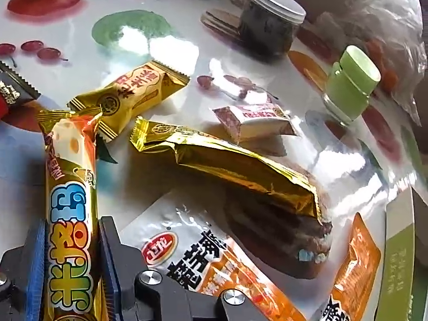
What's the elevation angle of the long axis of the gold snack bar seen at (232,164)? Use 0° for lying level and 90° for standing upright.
0 degrees
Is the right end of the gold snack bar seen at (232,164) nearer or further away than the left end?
further away
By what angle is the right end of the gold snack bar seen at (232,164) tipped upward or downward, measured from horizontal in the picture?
23 degrees down
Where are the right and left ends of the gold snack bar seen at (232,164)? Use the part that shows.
(326,207) and (134,125)
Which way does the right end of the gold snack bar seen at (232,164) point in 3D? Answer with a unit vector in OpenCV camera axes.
(0.91, 0.36, 0.21)
